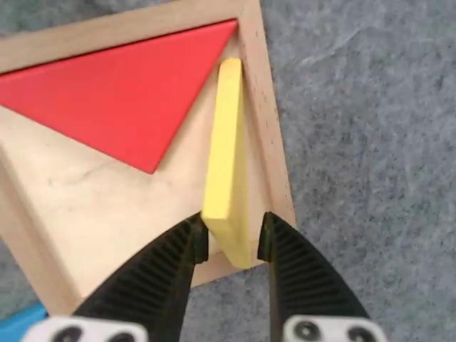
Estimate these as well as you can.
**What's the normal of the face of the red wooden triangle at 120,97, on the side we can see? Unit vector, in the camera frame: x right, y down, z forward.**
(0.24, 0.29, -0.93)

